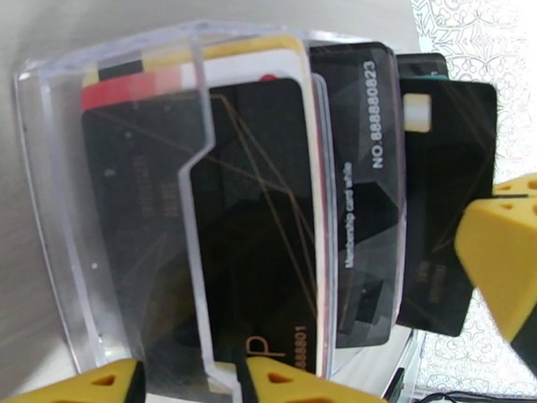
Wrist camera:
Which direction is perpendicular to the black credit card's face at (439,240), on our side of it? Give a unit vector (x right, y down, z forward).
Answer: (-0.51, 0.27, -0.82)
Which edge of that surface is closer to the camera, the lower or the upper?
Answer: Upper
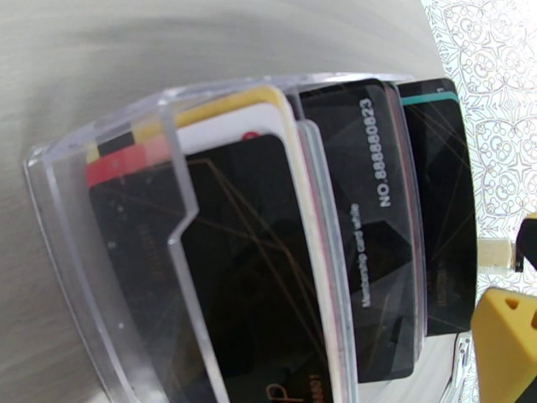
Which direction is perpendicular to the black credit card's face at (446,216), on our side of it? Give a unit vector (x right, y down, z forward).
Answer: (-0.26, 0.12, -0.96)
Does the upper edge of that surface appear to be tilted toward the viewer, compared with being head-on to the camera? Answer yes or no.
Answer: Yes
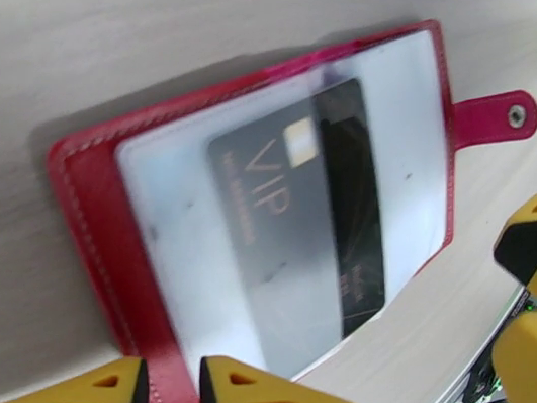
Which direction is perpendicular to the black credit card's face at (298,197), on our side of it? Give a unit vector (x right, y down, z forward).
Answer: (0.60, 0.18, -0.78)
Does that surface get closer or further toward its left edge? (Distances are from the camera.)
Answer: Closer
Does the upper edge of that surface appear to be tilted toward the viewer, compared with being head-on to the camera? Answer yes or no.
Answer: Yes
